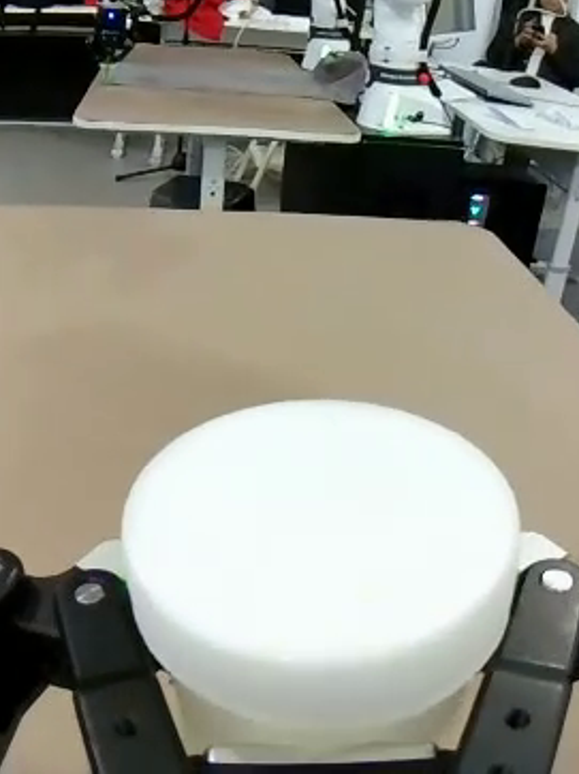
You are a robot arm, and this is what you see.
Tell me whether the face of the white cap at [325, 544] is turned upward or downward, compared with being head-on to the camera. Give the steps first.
Normal (right, down, forward): (-0.03, -0.79, -0.61)
Result: Upward.

